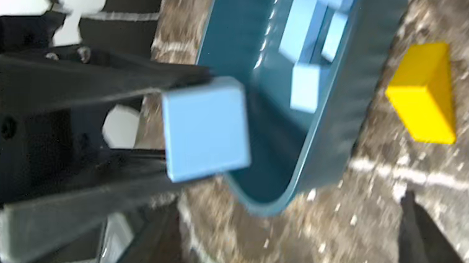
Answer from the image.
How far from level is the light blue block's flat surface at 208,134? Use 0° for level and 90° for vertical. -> 65 degrees.
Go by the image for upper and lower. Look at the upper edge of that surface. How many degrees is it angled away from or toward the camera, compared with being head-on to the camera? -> Toward by 14 degrees.
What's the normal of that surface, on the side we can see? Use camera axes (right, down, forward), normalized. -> x=0.13, y=0.24, z=-0.96
